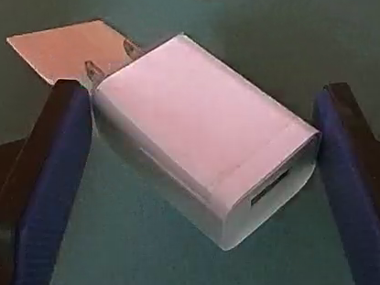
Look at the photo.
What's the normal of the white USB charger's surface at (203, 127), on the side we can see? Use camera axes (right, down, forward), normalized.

[-0.14, -0.52, -0.84]

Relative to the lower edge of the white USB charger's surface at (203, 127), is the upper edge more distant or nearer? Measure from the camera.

More distant

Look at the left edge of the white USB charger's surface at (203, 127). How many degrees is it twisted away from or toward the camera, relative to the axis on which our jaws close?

8 degrees away

